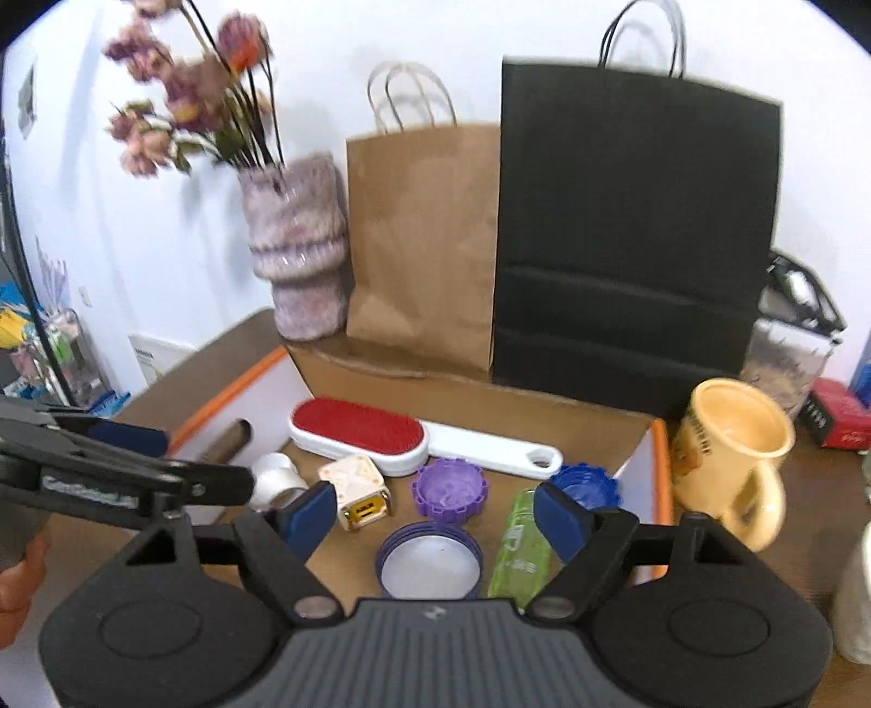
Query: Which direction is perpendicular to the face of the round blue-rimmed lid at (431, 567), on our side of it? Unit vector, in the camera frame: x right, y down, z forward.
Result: [-0.07, -0.85, -0.53]
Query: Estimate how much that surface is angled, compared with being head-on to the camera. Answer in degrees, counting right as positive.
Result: -5
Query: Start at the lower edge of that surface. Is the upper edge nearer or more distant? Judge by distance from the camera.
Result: More distant.
